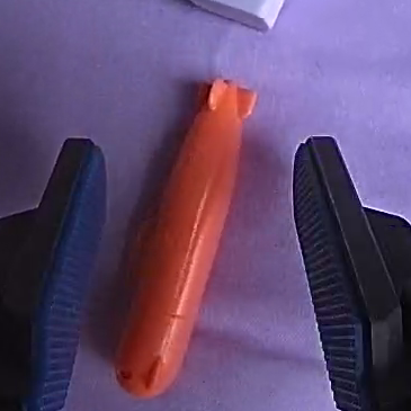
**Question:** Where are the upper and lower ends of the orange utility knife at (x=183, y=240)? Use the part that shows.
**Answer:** (x=229, y=81) and (x=136, y=397)

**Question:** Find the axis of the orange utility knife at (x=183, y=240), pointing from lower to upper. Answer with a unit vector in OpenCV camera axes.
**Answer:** (0.27, -0.96, 0.04)

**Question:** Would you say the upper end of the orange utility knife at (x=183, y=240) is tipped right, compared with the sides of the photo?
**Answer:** Yes

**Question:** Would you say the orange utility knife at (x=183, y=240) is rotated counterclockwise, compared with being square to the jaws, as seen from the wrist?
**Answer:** No

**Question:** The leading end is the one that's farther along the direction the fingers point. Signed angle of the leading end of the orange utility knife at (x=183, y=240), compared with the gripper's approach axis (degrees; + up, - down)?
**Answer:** 54

